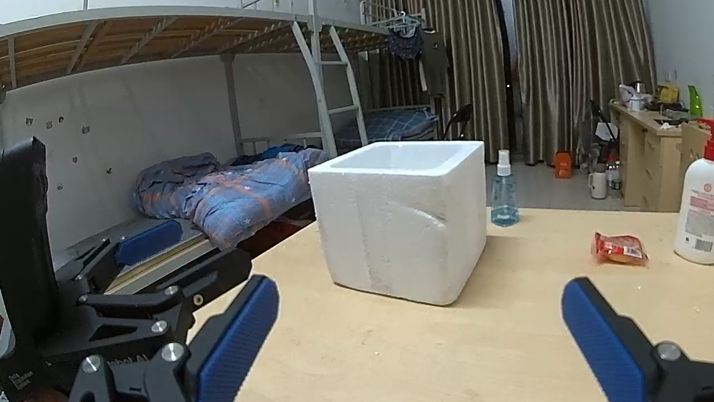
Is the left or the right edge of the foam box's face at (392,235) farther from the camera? left
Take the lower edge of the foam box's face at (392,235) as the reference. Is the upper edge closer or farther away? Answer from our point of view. closer
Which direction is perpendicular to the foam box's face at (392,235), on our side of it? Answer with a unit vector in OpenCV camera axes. (-0.53, 0.34, -0.77)
